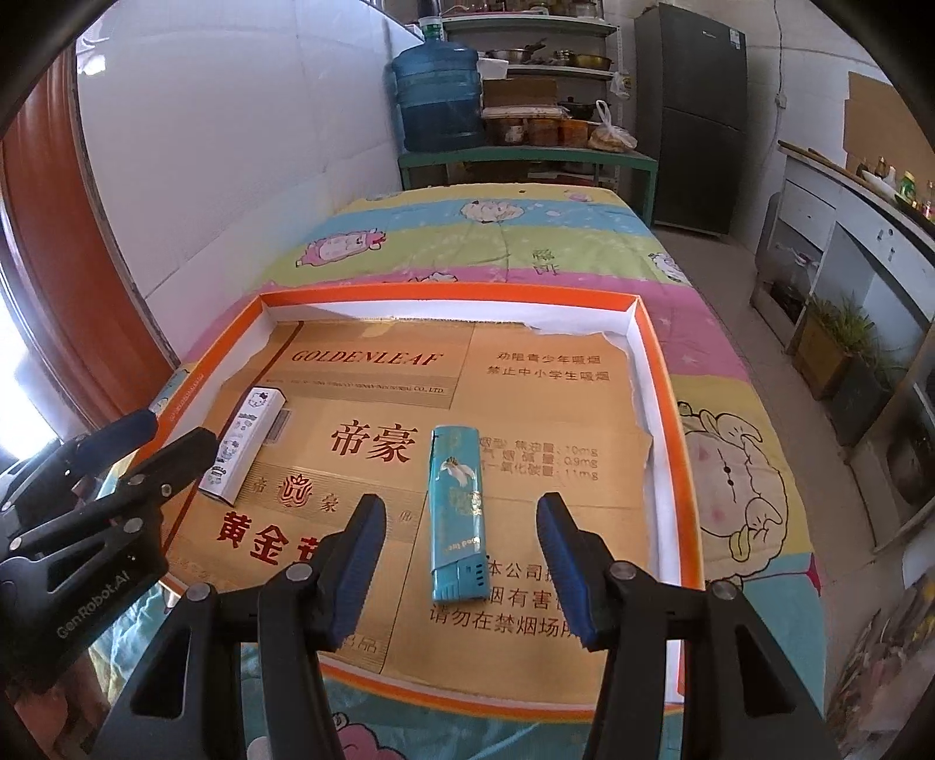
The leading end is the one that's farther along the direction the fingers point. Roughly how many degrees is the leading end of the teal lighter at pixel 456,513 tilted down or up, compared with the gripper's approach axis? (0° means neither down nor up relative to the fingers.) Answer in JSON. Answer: {"direction": "up", "degrees": 36}
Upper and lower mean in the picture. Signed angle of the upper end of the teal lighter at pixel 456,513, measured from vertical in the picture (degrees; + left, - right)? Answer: 4
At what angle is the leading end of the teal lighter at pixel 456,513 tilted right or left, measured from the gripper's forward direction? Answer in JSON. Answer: {"direction": "left", "degrees": 5}
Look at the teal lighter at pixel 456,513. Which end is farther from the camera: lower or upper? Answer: Upper.
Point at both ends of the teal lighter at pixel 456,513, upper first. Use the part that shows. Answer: 451,425 and 463,601
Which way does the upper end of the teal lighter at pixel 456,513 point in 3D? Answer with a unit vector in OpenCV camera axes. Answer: (-0.08, -0.72, 0.69)
